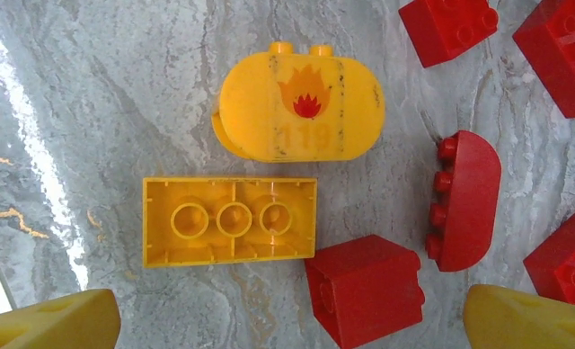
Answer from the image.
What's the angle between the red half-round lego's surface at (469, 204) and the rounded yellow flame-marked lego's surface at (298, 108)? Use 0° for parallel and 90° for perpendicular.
30 degrees

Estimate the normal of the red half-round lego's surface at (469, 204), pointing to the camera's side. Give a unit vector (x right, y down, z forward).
x=-0.21, y=0.03, z=-0.98

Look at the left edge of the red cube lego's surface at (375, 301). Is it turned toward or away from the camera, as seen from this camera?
Toward

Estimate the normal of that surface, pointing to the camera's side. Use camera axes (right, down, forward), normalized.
x=0.29, y=0.05, z=-0.96

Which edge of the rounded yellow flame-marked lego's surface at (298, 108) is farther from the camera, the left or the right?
Right

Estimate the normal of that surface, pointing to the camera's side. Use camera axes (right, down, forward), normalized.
x=0.30, y=0.08, z=-0.95

